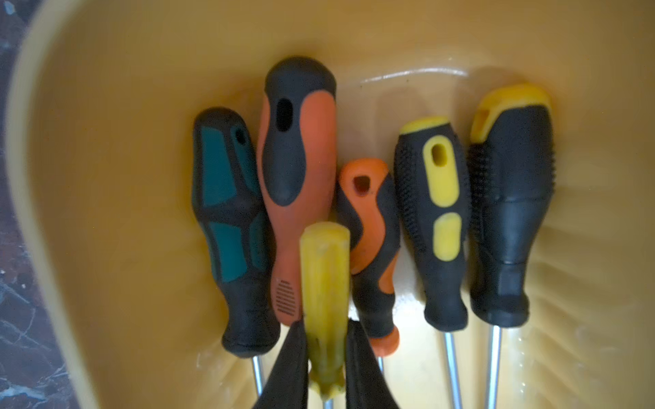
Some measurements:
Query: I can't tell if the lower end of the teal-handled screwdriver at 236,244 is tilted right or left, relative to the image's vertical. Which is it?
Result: right
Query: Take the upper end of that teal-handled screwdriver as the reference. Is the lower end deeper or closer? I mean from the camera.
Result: deeper
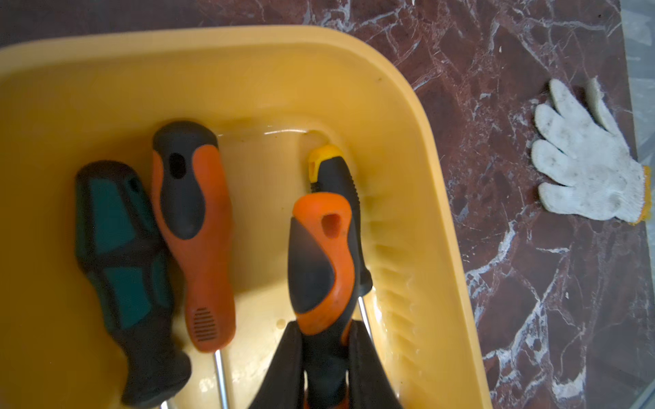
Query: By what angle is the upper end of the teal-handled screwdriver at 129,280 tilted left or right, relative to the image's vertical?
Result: left by 15 deg
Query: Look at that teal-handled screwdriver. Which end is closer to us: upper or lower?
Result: upper
